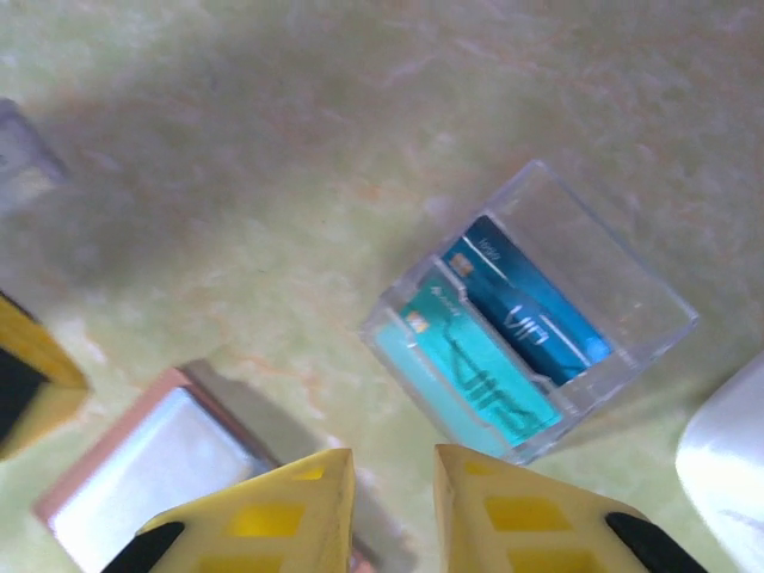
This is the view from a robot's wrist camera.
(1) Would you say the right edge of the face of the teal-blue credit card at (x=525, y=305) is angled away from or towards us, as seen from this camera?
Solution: towards
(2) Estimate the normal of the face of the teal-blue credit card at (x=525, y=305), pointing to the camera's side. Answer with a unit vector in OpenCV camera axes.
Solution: (-0.52, 0.24, -0.82)
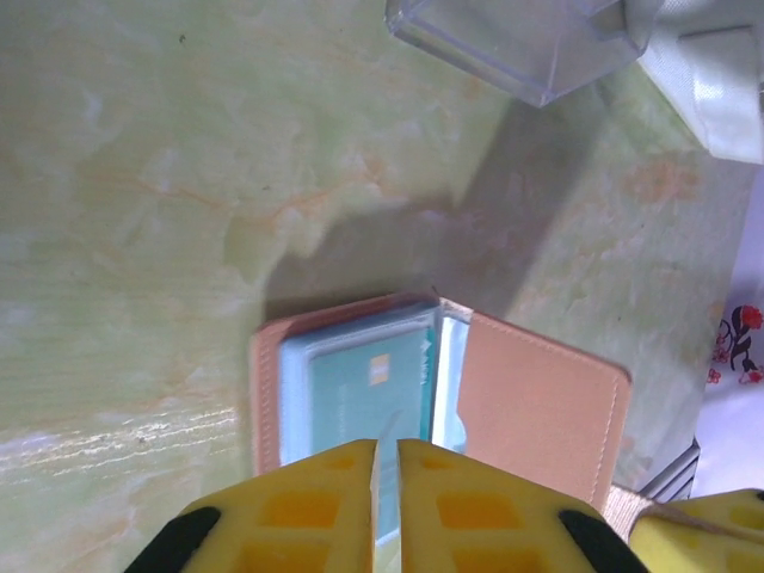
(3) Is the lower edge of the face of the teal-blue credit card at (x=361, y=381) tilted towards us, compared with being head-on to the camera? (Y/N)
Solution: N
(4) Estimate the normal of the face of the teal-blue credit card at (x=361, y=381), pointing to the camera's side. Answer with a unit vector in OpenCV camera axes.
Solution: (0.64, 0.18, -0.75)
